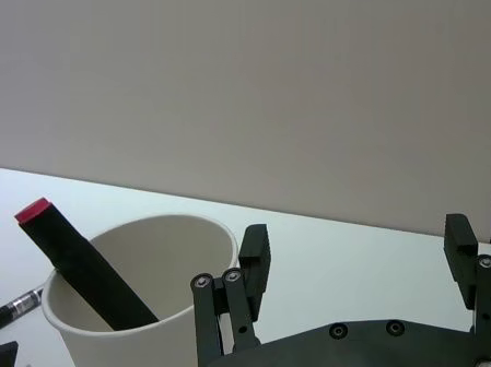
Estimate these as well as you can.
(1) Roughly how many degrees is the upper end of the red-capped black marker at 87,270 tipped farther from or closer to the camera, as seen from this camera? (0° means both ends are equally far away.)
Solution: 15° closer
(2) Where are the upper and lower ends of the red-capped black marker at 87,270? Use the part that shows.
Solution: 28,206 and 144,333
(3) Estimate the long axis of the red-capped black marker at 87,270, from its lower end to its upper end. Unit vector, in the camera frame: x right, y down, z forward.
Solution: x=-0.55, y=-0.77, z=-0.31
